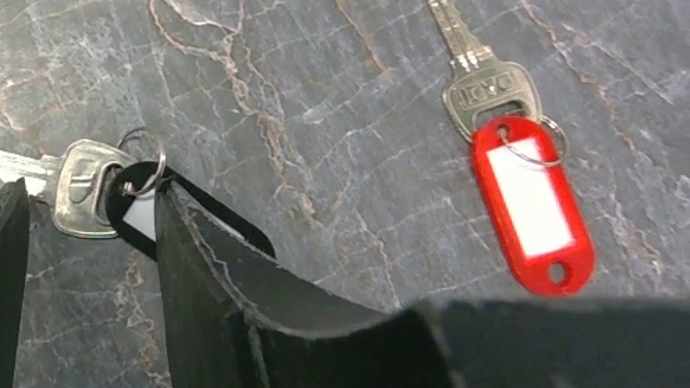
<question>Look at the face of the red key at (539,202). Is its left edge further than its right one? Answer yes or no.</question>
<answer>No.</answer>
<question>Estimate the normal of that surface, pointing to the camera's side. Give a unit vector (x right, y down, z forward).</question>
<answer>[0.40, -0.04, -0.92]</answer>
